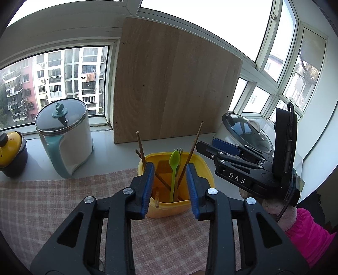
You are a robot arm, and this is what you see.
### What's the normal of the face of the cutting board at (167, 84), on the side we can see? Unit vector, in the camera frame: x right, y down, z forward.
(0.45, 0.54, -0.71)

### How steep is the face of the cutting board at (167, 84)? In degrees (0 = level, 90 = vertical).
81°

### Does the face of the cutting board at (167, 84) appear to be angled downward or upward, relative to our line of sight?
Downward

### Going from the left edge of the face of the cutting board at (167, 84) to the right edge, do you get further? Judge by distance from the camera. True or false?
True

